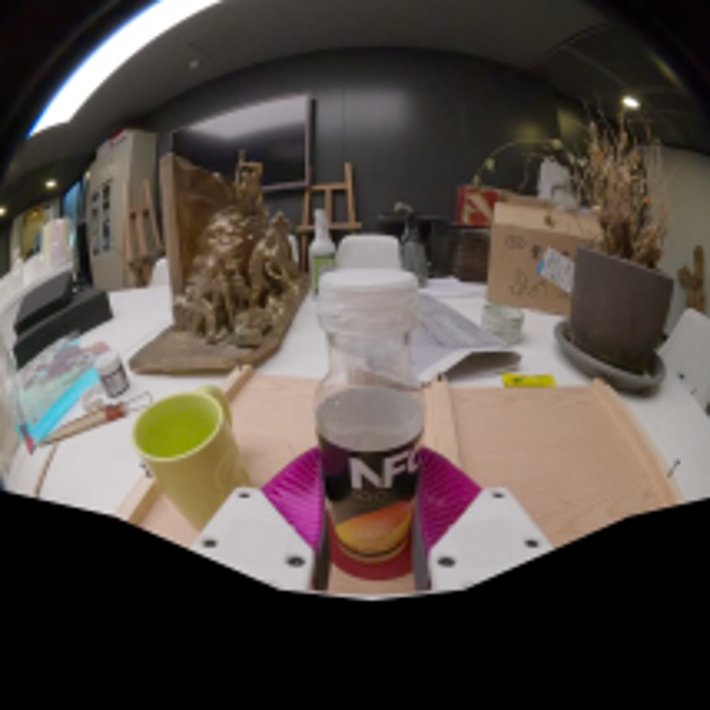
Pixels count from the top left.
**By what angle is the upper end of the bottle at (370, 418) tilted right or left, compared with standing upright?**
0 degrees

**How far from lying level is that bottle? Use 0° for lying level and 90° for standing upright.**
78 degrees

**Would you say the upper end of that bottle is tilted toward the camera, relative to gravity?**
no

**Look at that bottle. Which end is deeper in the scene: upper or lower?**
lower

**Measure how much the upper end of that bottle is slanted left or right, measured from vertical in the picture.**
0 degrees

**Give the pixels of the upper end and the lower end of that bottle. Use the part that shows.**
(369, 269) and (371, 562)

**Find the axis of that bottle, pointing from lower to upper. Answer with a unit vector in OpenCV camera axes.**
(-0.01, -0.96, -0.27)

